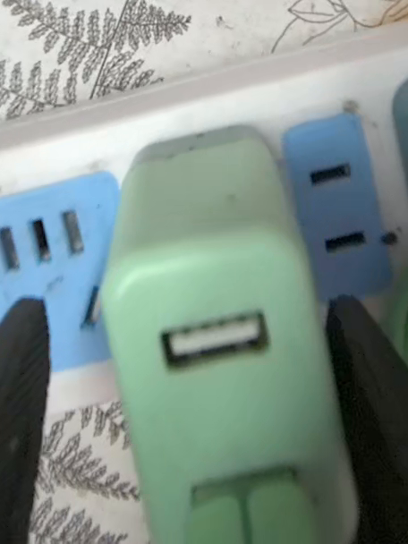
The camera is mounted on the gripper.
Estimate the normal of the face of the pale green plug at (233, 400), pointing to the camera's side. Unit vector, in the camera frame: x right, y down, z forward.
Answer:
(0.04, 0.41, -0.91)
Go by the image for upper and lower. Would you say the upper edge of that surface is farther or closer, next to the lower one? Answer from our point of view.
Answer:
Closer
